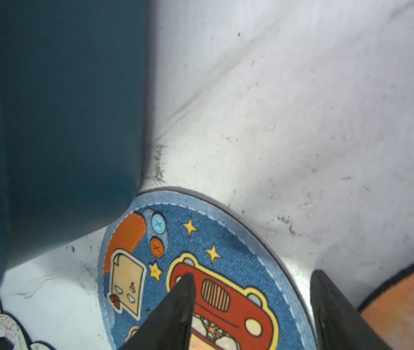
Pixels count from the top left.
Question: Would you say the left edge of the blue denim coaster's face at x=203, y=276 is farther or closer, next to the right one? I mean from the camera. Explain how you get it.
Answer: Normal (right, down, forward): [-0.57, 0.12, -0.81]
Result: Farther.

